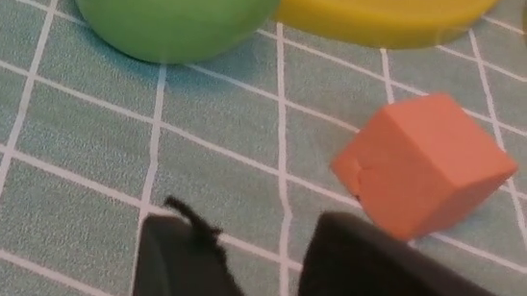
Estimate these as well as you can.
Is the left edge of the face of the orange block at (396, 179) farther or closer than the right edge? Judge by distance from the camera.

farther

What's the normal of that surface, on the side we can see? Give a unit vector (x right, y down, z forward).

x=-0.66, y=0.20, z=-0.72

